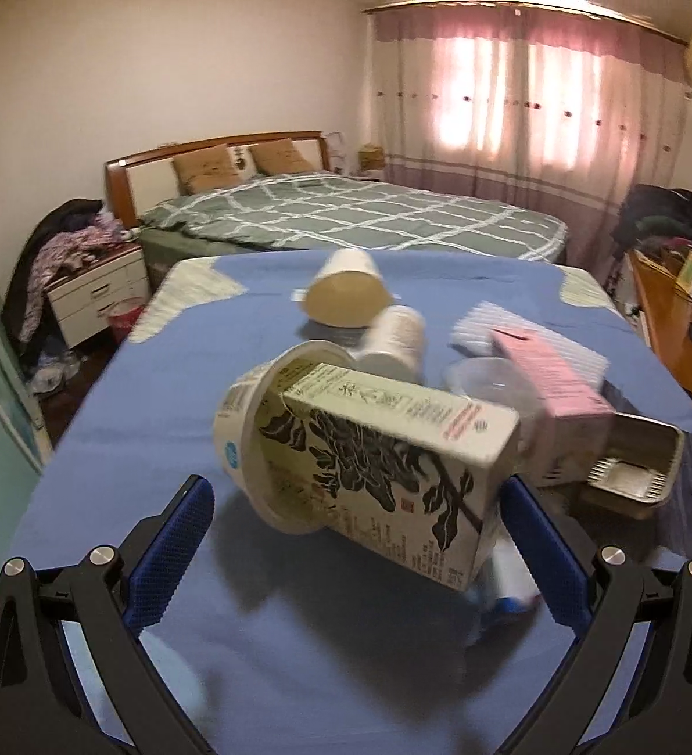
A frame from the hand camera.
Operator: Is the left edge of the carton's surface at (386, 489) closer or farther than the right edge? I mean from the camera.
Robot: farther
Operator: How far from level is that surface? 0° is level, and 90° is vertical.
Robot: 76 degrees
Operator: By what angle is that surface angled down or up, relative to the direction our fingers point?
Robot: down by 7 degrees
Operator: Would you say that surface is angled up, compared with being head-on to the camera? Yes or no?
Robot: no
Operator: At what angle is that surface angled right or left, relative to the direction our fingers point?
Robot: left by 37 degrees
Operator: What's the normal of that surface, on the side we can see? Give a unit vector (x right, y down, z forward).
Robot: [-0.60, 0.29, -0.75]
